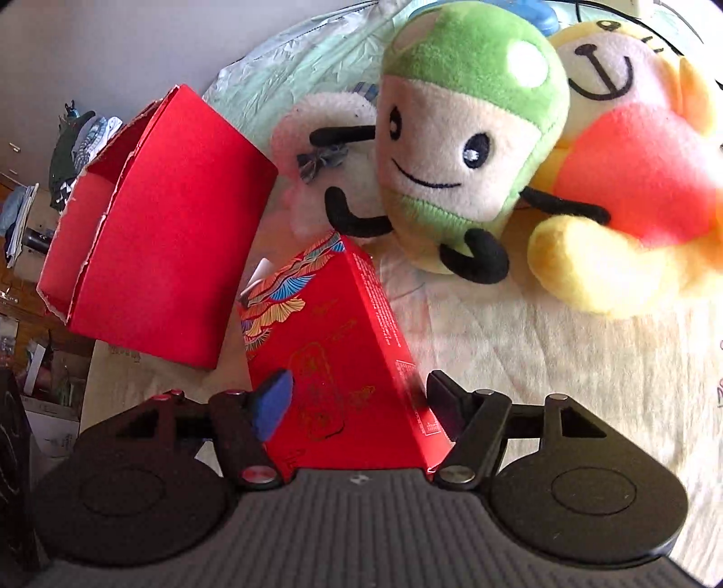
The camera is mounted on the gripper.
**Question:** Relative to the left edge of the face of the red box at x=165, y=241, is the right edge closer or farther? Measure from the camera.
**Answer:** Farther.

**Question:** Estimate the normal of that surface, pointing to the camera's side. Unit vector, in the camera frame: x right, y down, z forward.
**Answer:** x=0.88, y=0.06, z=-0.47

